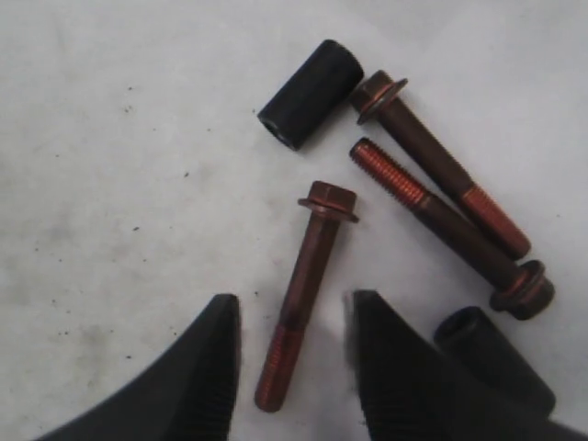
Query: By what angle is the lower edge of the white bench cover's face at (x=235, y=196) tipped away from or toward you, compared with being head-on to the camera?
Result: Toward by 5°
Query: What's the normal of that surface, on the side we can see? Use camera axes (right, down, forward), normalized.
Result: x=-0.02, y=-0.04, z=-1.00
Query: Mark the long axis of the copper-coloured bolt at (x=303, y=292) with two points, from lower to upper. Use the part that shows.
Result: (x=265, y=411) and (x=336, y=186)
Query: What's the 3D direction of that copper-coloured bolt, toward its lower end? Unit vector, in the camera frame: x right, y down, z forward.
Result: x=-0.30, y=0.95, z=0.05
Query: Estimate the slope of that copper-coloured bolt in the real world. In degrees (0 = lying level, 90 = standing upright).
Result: 5°
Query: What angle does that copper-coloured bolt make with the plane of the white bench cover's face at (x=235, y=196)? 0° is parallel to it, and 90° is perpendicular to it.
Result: 4°
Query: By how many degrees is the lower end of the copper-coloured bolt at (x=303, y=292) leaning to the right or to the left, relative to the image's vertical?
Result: Left by 18°
